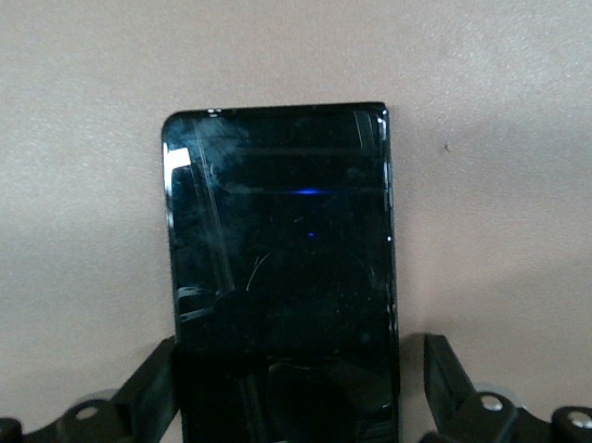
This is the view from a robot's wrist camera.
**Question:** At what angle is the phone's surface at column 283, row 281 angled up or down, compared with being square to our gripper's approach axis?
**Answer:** Up by 2 degrees

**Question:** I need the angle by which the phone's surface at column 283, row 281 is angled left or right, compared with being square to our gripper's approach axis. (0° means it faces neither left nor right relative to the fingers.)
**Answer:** Right by 1 degree

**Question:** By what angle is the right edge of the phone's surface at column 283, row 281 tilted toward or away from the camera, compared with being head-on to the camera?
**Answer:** Toward by 5 degrees

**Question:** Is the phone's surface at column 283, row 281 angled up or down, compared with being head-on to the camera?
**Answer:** Down

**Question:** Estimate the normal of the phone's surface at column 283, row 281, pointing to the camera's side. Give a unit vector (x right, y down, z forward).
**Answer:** [-0.07, 0.13, -0.99]

